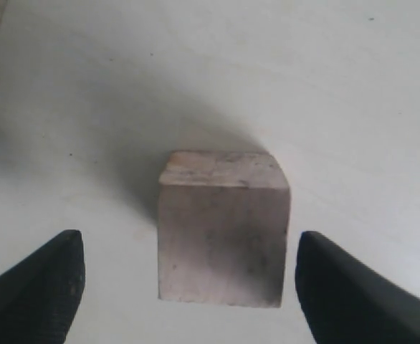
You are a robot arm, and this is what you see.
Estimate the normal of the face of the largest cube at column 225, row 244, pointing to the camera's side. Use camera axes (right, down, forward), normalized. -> [-0.08, 0.27, -0.96]
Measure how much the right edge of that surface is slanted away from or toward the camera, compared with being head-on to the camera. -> toward by 2 deg
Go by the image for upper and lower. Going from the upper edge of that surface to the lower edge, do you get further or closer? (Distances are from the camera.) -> further
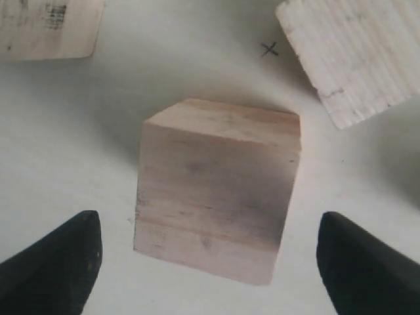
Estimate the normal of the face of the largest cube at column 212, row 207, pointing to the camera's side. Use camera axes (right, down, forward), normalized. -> [-0.25, 0.31, -0.92]
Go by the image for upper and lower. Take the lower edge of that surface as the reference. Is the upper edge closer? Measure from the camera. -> yes
